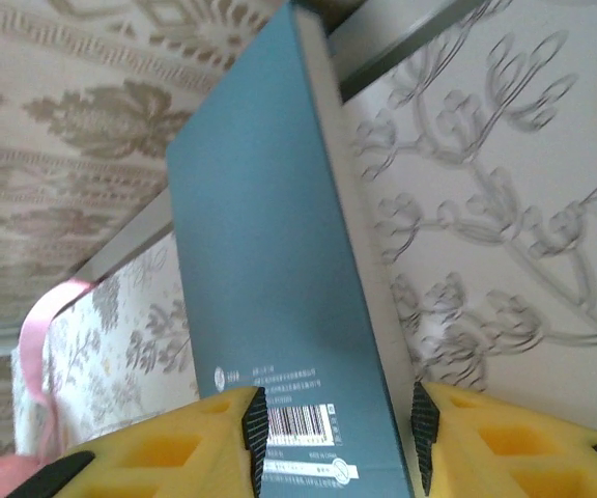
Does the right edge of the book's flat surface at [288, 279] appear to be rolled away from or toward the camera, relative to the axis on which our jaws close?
toward the camera

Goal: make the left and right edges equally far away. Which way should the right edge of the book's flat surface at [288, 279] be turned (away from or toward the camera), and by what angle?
turn it 49 deg away from the camera

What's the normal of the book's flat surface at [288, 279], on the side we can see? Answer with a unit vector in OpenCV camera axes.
(-0.74, 0.00, -0.67)

